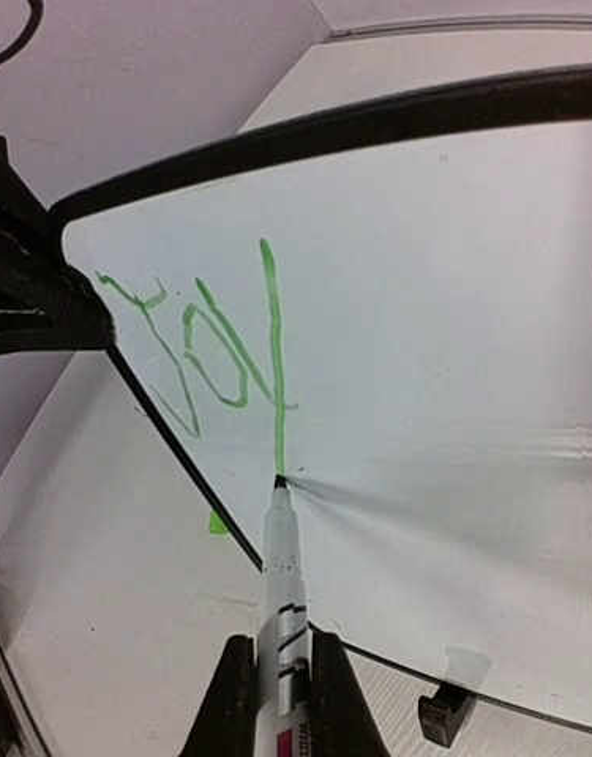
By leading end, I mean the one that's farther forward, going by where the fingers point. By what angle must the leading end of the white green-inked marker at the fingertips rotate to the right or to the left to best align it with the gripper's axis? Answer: Turn it 1 deg right.
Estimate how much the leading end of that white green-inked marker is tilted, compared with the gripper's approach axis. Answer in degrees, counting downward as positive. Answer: 6
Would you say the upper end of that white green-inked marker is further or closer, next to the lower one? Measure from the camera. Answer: Further.
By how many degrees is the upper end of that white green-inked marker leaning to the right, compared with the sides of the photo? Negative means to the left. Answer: -1
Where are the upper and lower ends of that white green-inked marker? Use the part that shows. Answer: (x=281, y=478) and (x=287, y=756)
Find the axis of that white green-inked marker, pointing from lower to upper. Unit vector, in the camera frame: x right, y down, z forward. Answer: [-0.03, -0.35, 0.94]
